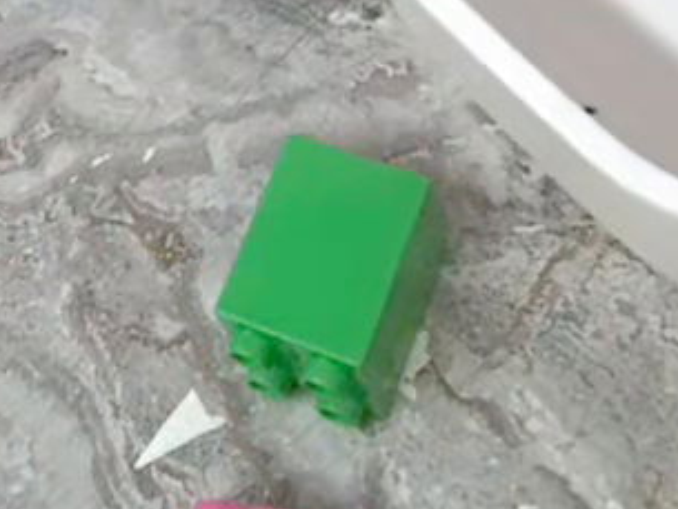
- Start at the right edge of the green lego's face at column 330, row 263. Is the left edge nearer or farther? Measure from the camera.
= farther
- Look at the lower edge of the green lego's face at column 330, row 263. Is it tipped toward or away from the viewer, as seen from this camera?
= toward
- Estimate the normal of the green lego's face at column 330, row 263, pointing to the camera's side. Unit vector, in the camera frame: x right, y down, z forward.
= [-0.18, -0.39, -0.90]
